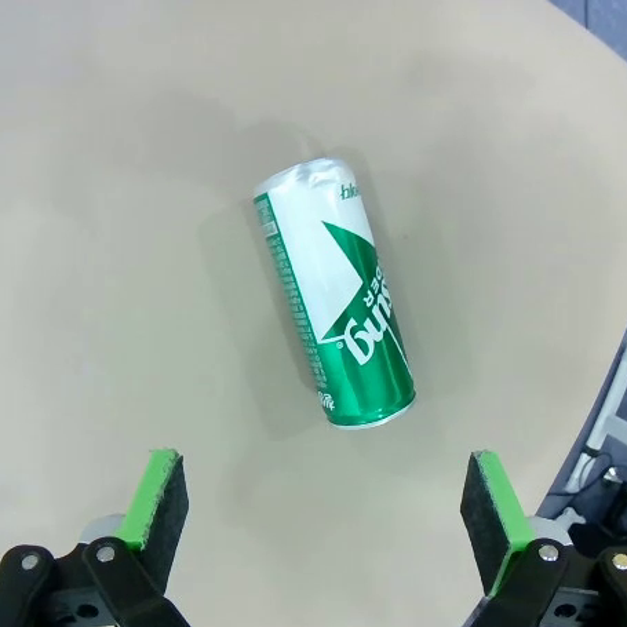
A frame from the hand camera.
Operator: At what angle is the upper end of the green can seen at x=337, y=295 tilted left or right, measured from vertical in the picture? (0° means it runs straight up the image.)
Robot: Left by 15 deg.
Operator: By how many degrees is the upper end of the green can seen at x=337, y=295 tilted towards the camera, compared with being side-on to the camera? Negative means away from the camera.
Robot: 7
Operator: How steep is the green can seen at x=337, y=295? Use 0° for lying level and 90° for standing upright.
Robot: 2 deg.
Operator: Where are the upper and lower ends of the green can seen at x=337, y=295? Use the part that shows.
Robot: x=301, y=163 and x=373, y=426
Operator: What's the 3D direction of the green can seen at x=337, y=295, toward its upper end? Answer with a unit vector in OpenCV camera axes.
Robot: [-0.27, -0.95, -0.14]
